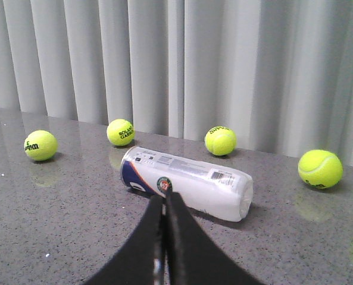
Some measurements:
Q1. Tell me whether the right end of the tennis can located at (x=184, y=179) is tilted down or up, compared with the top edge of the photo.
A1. Down.

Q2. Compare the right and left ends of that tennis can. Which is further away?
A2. Left.

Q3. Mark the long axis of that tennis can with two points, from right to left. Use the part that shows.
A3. (x=251, y=201) and (x=122, y=159)

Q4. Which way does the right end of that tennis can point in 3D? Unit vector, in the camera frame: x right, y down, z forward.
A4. x=0.86, y=0.22, z=-0.47

